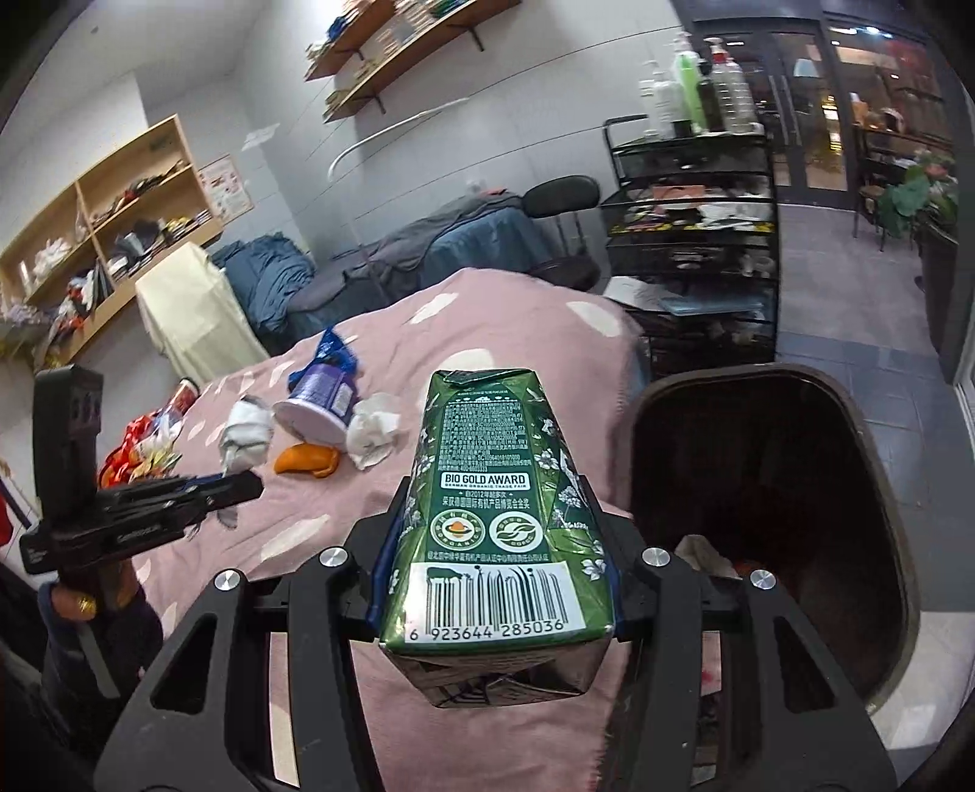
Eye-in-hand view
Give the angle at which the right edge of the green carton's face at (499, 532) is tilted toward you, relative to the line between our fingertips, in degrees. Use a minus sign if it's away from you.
1

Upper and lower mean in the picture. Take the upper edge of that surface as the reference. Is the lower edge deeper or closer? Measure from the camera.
Closer.

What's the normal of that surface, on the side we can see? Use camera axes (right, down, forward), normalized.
(-0.03, -0.84, -0.55)

